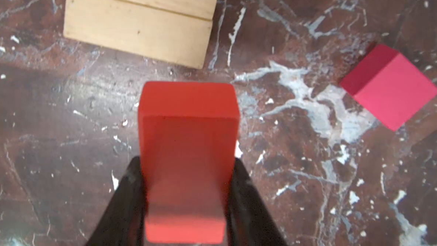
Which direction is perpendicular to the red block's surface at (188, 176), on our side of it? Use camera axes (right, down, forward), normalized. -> x=0.09, y=0.65, z=-0.76
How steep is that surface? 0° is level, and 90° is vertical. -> 6 degrees
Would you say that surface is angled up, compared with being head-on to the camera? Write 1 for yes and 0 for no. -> 0
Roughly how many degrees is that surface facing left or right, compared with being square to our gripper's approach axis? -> left by 2 degrees
